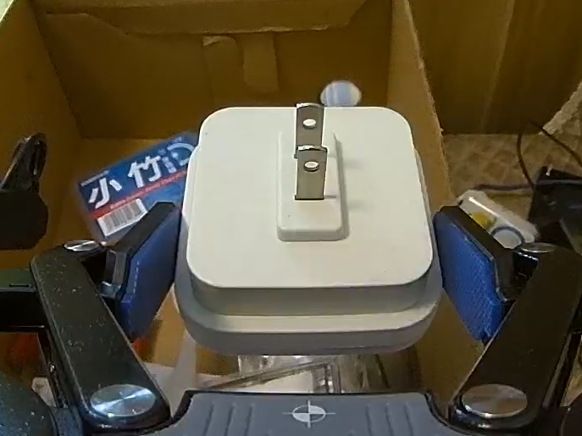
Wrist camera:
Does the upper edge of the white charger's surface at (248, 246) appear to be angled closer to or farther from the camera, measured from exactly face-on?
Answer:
Farther from the camera.
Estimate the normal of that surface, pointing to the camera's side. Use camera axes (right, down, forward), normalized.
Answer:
(0.01, -0.57, -0.82)
